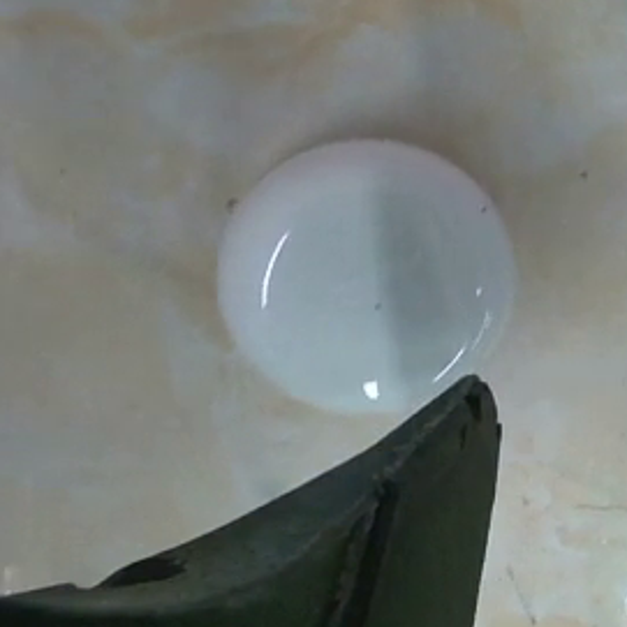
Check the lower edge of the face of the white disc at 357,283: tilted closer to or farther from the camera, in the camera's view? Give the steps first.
Normal (right, down, forward): x=0.01, y=0.44, z=-0.90
Result: Farther from the camera

